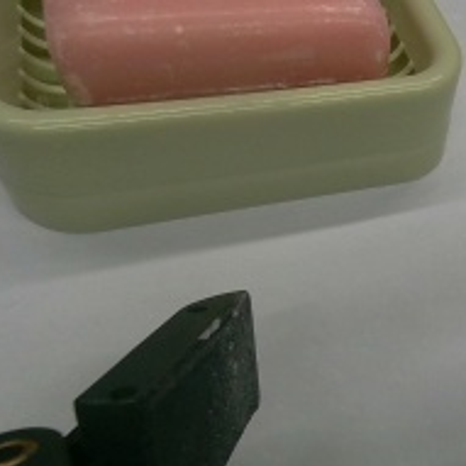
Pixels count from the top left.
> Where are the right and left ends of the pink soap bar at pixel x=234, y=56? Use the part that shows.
x=389, y=47 and x=54, y=66
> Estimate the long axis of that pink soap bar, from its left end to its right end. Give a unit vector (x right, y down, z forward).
[0.98, -0.18, 0.02]
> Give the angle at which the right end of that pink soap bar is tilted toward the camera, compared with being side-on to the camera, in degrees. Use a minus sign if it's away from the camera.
-5
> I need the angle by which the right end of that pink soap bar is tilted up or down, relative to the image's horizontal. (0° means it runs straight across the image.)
3° up
